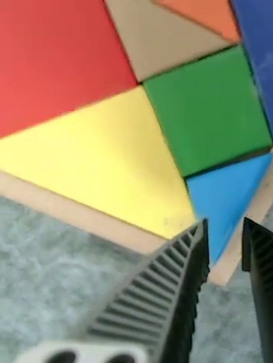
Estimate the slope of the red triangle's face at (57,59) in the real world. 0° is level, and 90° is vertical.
1°
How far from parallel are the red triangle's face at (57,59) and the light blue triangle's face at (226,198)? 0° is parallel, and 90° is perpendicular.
1°
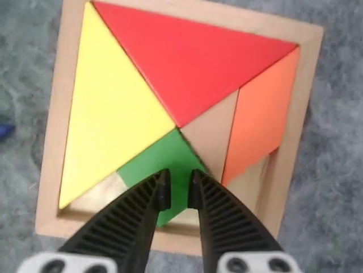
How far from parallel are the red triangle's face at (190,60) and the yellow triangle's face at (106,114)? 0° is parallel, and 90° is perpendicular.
0°
